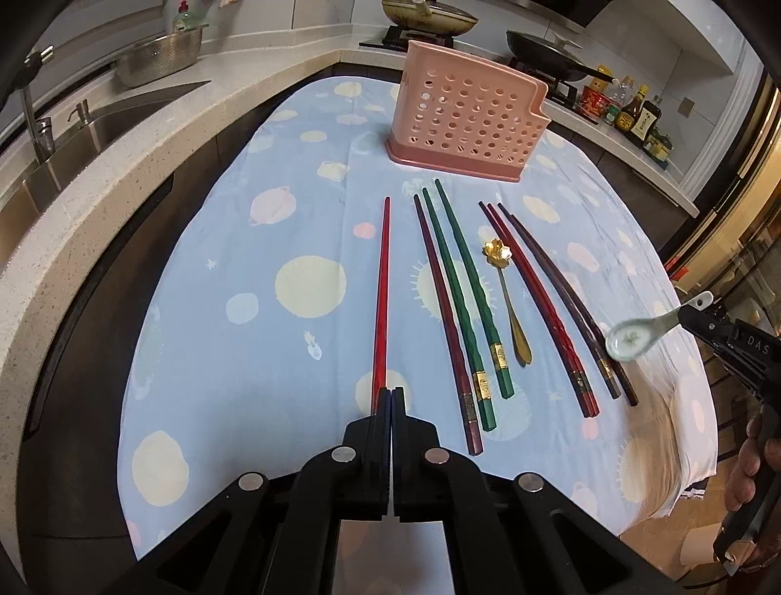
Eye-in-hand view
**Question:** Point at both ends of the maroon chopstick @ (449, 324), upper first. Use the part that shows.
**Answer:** (414, 194) and (477, 455)

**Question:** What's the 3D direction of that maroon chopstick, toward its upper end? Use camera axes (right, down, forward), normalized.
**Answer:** x=-0.12, y=-0.82, z=0.56

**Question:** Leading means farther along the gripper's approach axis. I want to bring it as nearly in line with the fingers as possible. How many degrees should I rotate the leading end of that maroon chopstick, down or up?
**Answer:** Turn it down by 44°

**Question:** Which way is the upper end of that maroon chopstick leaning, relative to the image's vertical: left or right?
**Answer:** Left

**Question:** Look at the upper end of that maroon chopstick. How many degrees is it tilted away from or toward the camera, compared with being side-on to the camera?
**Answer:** Away by 34°

